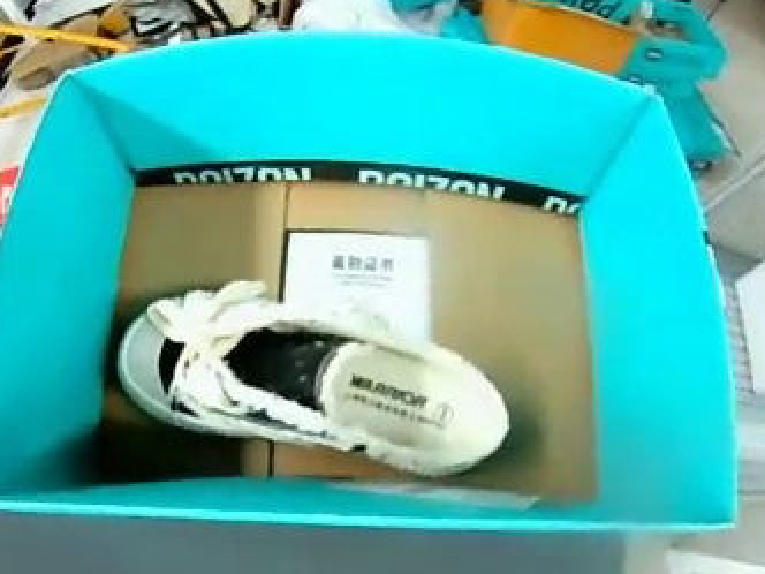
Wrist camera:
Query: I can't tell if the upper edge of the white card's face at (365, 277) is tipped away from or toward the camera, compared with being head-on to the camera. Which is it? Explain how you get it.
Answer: Normal (right, down, forward): [0.05, -0.38, -0.93]
Result: away
